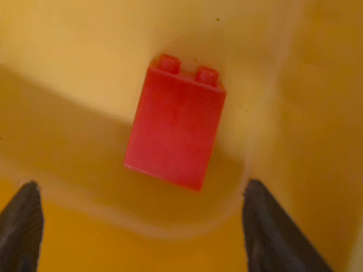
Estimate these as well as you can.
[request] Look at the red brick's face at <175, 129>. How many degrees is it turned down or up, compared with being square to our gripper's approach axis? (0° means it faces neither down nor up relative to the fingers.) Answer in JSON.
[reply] {"direction": "up", "degrees": 27}
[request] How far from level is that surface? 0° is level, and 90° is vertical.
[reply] 1°
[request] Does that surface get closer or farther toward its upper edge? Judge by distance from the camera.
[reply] Closer
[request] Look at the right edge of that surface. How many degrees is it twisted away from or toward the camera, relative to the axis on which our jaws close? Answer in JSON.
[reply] {"direction": "toward", "degrees": 8}
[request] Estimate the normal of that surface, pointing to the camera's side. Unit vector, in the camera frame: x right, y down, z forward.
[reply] (-0.01, 0.33, -0.94)
